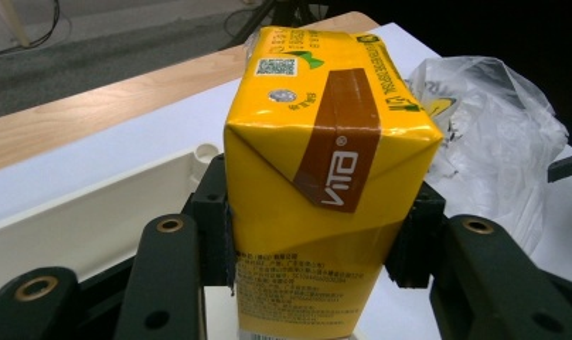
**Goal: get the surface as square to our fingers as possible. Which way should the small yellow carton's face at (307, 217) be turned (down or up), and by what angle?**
turn it up by 17°

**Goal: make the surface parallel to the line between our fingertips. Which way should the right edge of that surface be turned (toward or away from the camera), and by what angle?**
turn it away from the camera by 3°

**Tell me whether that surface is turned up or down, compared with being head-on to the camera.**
down

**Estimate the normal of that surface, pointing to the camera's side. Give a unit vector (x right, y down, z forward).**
[-0.01, 0.58, -0.82]

